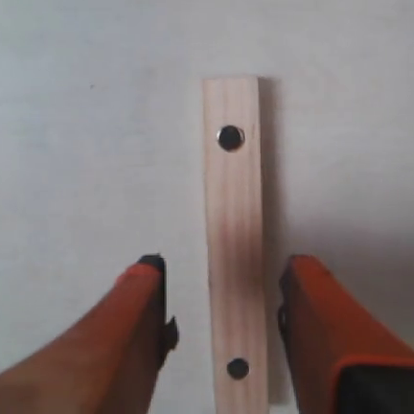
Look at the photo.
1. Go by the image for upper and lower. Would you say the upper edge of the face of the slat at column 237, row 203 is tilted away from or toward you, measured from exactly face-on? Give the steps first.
Normal (right, down, forward): (-0.05, 0.19, -0.98)
Result: Toward me
